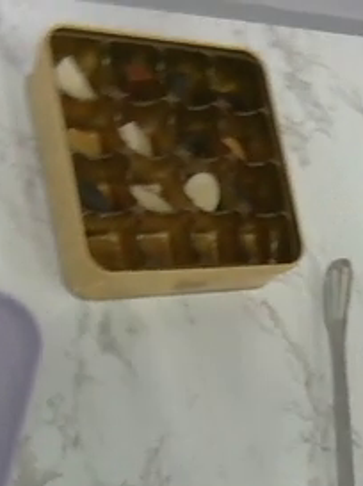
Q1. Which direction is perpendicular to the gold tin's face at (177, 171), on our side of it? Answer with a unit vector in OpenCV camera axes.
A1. [0.40, -0.31, -0.86]

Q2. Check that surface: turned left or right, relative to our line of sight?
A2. right

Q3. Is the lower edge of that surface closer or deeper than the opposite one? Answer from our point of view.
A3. closer

